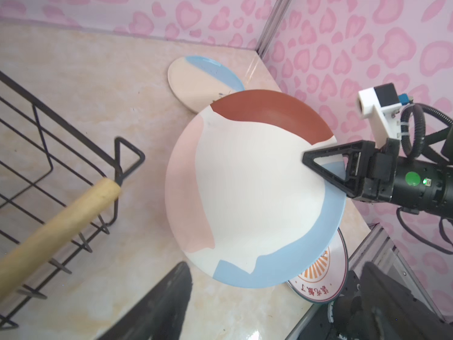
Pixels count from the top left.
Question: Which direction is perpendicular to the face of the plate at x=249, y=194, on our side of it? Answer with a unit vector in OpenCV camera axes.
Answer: [-0.27, -0.16, -0.95]

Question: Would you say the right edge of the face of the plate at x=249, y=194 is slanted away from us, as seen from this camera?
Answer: nope

